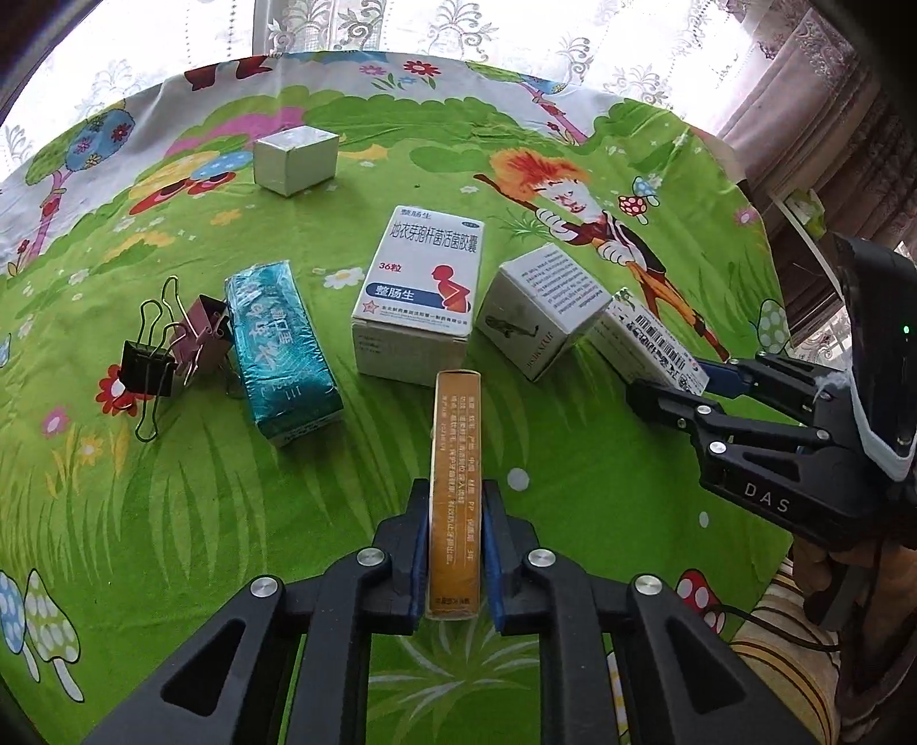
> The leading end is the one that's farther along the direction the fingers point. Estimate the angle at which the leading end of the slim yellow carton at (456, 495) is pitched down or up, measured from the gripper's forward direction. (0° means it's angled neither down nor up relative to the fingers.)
49 deg up
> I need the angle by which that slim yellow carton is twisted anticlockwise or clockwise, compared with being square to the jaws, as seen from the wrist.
0 deg
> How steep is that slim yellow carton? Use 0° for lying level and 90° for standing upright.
0 deg
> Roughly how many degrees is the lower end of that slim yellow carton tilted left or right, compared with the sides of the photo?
0 deg
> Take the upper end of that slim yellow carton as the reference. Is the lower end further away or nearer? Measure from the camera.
Nearer
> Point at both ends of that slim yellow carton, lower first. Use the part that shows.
(456, 620) and (455, 370)
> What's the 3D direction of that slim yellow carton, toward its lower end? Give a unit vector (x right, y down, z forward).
(0.01, 0.87, -0.49)
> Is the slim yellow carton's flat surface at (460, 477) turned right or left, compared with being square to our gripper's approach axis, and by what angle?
0 deg
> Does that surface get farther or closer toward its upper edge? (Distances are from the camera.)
Farther
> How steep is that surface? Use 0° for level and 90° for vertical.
12 deg
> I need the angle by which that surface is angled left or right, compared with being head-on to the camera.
2 deg right
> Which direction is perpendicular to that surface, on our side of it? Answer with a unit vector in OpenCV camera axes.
(0.03, -0.49, -0.87)
